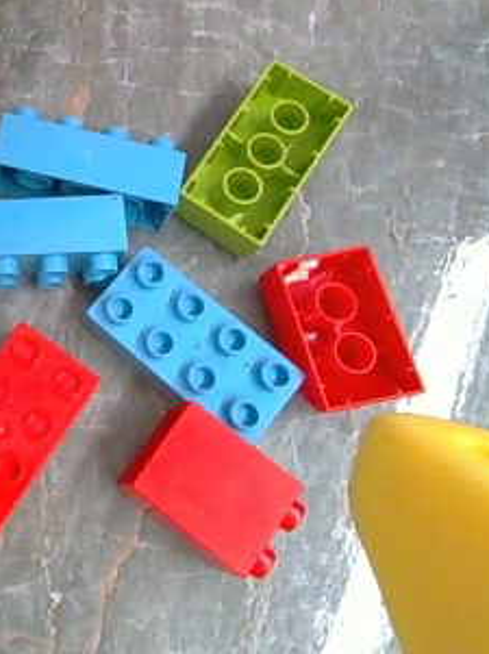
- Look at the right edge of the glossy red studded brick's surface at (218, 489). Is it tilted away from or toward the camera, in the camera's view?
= Away.
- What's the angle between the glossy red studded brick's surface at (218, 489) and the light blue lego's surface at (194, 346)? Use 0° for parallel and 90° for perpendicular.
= 1 degree.
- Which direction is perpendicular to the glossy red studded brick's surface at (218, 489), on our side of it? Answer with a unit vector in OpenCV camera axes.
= x=0.28, y=-0.19, z=-0.94
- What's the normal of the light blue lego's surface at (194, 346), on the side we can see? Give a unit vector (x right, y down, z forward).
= x=0.27, y=-0.18, z=-0.95
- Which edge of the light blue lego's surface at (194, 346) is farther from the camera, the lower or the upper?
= Upper.
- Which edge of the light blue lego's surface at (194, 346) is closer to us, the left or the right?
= Left.
